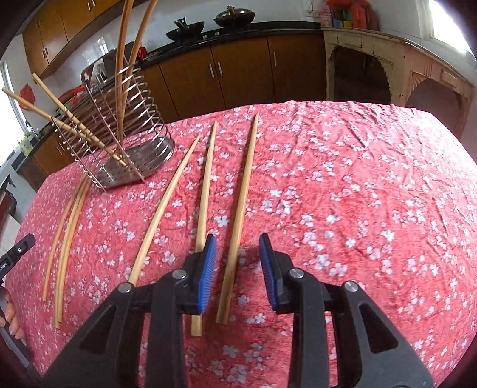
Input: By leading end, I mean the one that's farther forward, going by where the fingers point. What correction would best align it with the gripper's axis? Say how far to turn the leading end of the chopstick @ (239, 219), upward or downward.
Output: turn it down by 38 deg
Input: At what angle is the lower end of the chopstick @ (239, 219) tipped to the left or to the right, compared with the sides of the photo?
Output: left by 10 deg
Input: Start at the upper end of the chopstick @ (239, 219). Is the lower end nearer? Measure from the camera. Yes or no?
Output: yes
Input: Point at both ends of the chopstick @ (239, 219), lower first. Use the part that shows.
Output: (220, 323) and (257, 113)
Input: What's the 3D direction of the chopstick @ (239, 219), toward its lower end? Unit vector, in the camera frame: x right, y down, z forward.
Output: (-0.15, 0.78, -0.61)
